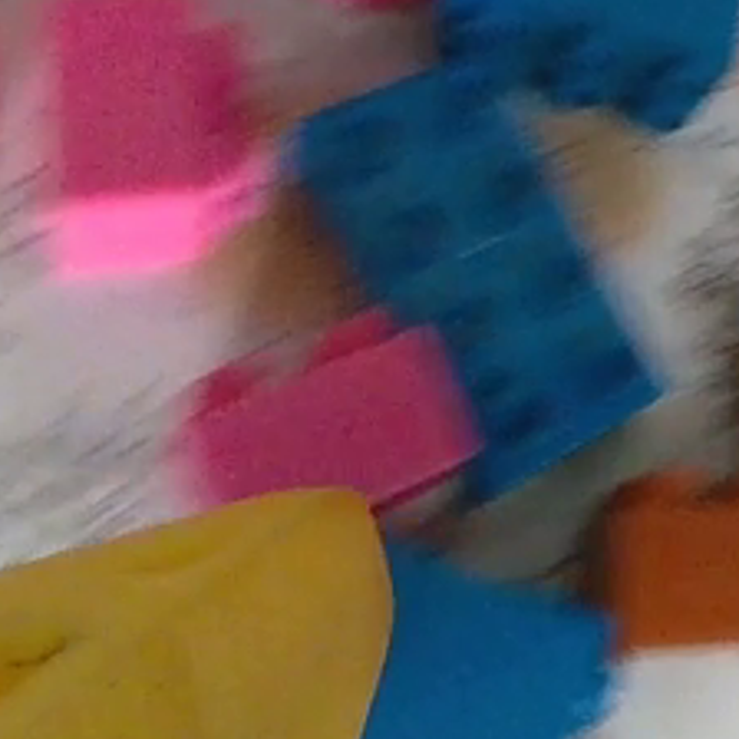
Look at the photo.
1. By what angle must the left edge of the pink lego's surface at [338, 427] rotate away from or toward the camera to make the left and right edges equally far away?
turn it away from the camera by 5°
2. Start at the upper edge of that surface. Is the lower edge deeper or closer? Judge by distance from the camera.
closer
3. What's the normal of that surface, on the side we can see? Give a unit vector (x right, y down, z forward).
x=0.10, y=-0.20, z=-0.98
